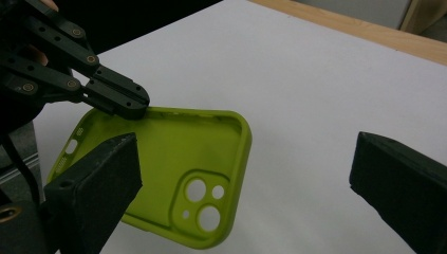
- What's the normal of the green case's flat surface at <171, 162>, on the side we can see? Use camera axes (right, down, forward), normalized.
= (-0.39, -0.42, -0.82)
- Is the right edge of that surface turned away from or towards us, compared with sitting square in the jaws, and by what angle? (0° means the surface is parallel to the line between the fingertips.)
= Towards us by 23°
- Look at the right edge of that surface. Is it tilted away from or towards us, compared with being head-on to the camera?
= Towards us
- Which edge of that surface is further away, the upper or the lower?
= The upper edge
